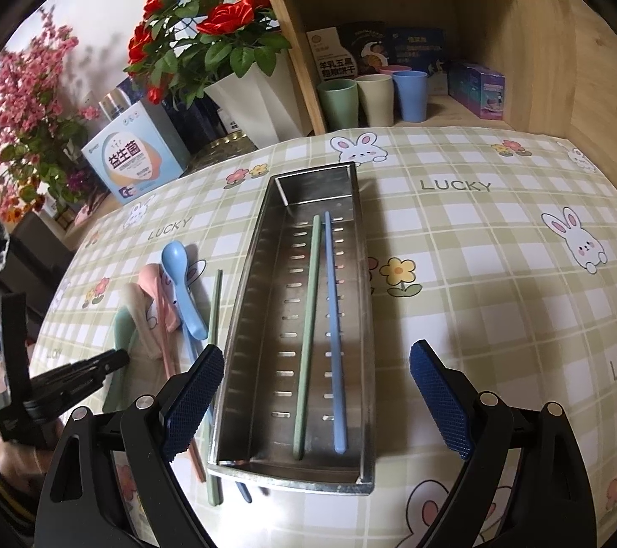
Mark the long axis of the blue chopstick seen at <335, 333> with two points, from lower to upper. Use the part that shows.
<341, 453> and <326, 211>
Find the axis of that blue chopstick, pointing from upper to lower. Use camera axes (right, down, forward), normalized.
x=0.00, y=0.79, z=-0.61
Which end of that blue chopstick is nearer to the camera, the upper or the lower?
Lower.
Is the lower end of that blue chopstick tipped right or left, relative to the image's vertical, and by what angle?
3 degrees right.
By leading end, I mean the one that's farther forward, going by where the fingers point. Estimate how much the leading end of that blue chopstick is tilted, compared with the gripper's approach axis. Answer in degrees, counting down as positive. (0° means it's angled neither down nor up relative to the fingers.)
-39
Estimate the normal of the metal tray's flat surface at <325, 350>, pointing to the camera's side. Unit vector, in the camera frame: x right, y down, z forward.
x=-0.26, y=-0.59, z=-0.77
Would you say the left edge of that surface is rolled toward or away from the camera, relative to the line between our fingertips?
Away.
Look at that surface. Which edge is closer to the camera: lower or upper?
Lower.
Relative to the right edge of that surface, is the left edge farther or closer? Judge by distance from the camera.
Farther.
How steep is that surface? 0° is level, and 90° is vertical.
0 degrees.
